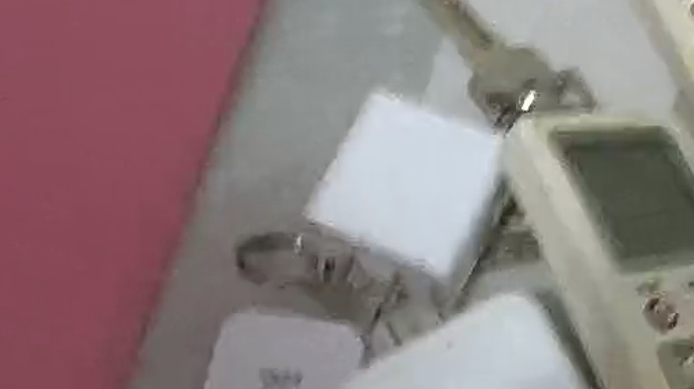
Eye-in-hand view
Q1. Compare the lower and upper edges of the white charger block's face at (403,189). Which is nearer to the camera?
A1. Lower

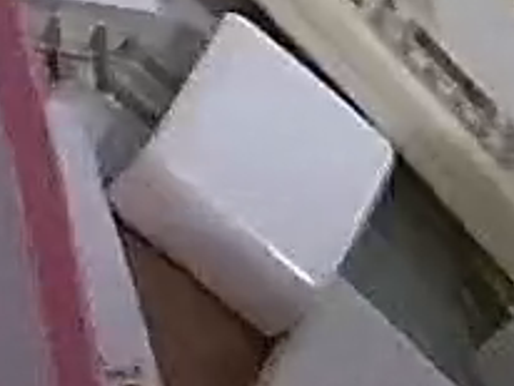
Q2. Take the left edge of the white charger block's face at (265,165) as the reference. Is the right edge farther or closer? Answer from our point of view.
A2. Farther

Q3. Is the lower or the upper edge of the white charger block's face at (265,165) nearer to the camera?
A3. Lower

